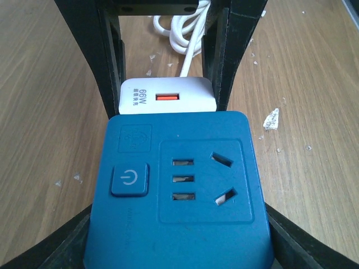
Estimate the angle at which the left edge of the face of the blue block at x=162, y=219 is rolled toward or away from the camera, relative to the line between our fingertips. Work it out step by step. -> Normal (right, down, forward): x=-0.03, y=-0.49, z=-0.87
Line between the fingertips: x=1.00, y=-0.01, z=0.00
Result: 1 degree away.
